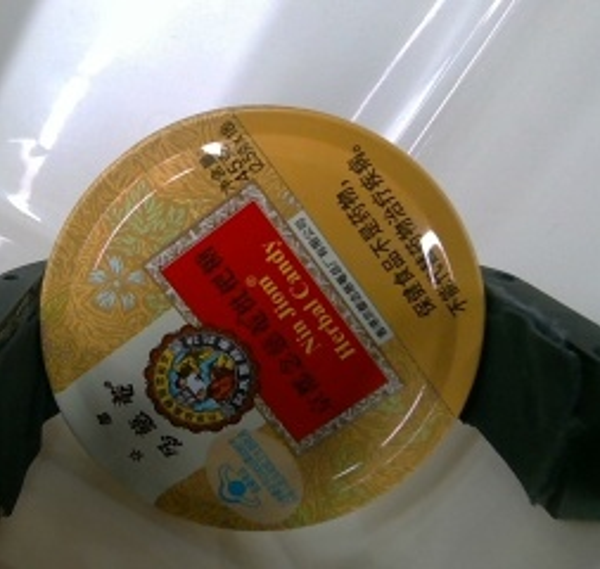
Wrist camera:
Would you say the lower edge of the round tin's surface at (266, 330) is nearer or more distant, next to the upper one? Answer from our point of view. more distant
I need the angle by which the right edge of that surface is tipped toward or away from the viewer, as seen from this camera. 6 degrees away from the viewer
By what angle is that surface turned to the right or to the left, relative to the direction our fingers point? 2 degrees to the left
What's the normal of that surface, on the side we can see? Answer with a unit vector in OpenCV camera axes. (0.16, 0.22, -0.96)
